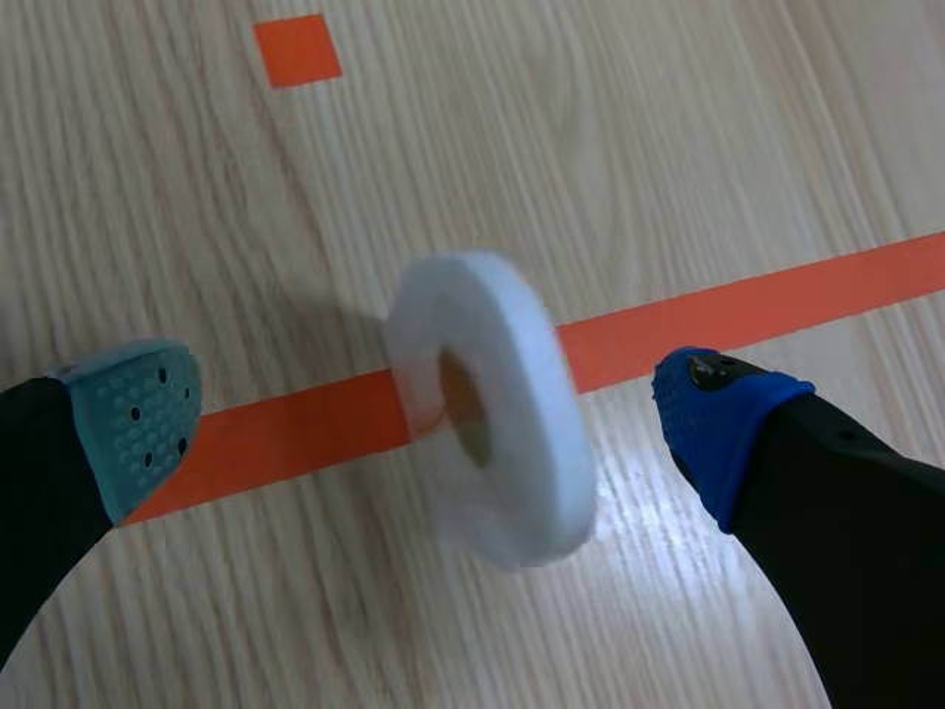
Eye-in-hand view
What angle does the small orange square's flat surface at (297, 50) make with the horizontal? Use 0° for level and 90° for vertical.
0 degrees
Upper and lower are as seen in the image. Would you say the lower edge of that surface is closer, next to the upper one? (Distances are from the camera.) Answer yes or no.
yes
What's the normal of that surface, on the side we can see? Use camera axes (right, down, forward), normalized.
x=0.23, y=-0.16, z=-0.96
